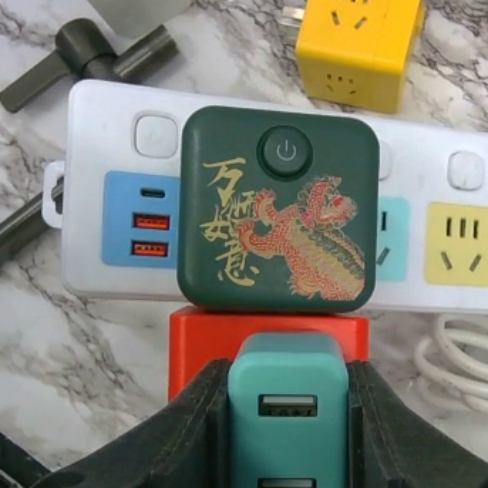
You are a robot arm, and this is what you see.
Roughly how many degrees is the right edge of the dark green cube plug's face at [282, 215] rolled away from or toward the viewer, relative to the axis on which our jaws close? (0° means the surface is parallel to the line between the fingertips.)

6 deg away

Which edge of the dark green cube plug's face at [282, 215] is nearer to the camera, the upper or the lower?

Lower

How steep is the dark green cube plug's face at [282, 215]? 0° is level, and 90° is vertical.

12 deg

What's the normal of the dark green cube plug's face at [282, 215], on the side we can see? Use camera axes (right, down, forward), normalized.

(-0.02, -0.11, -0.99)

